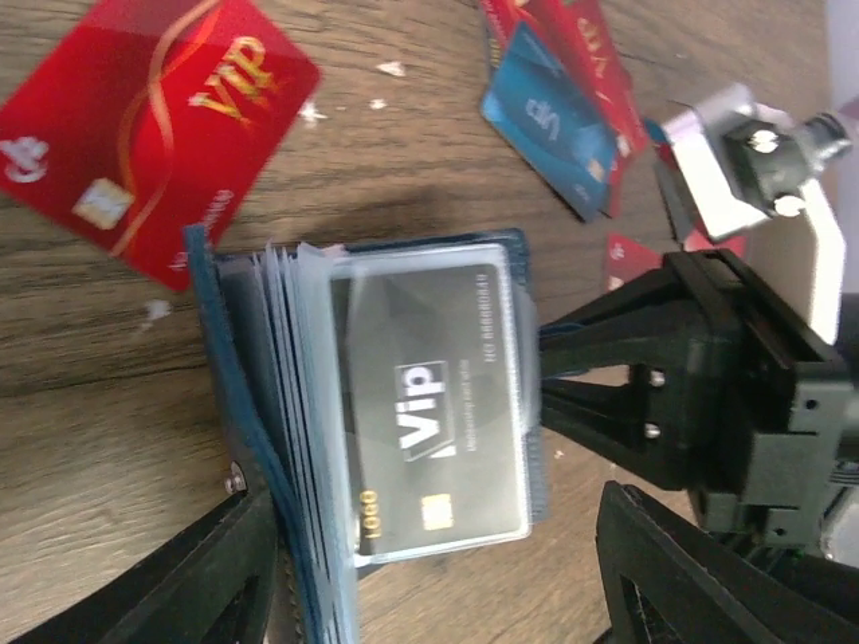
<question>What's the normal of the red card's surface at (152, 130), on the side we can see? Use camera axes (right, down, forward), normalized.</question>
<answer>x=0.63, y=-0.03, z=-0.78</answer>
